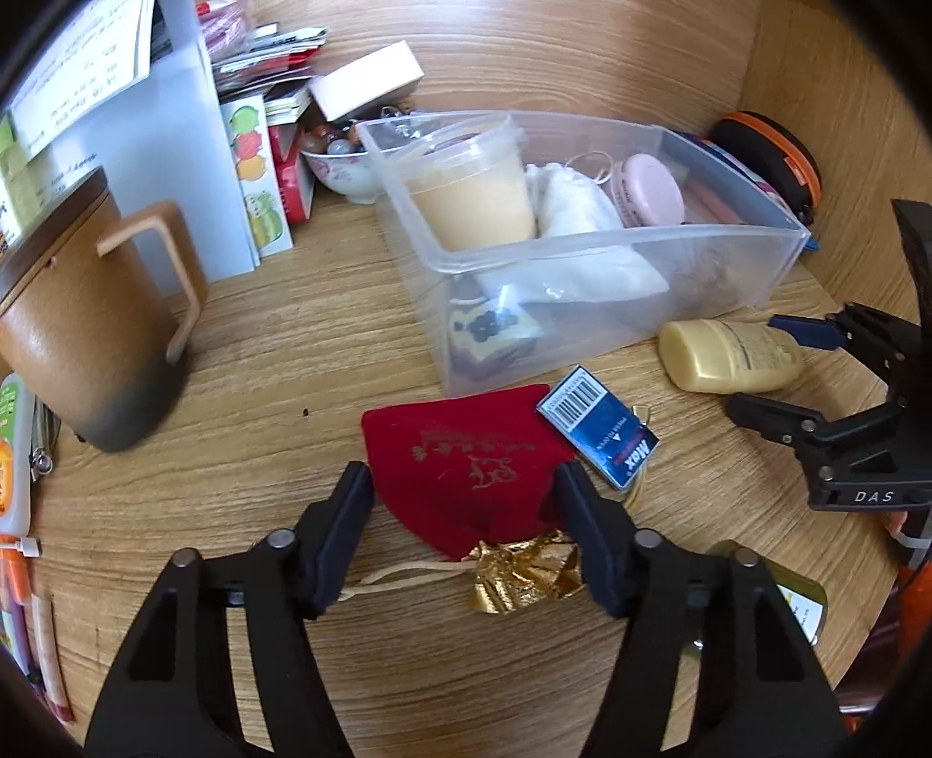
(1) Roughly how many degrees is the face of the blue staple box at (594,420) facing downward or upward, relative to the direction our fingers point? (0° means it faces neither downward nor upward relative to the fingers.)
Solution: upward by 40°
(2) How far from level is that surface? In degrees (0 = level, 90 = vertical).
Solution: 13°
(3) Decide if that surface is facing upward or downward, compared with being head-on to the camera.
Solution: upward
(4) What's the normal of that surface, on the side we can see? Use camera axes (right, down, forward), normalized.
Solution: (-0.05, -0.41, -0.91)
